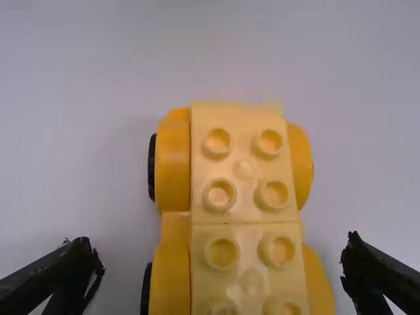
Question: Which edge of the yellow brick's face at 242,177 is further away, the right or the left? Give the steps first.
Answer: Normal (right, down, forward): x=0.08, y=-0.33, z=-0.94
Result: The right edge

